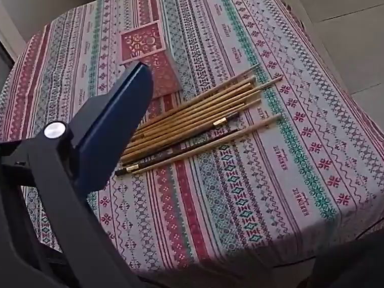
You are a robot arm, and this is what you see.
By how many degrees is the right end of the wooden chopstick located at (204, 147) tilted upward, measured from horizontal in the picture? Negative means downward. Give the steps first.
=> Ends: right (280, 115); left (127, 174)
Result: 21
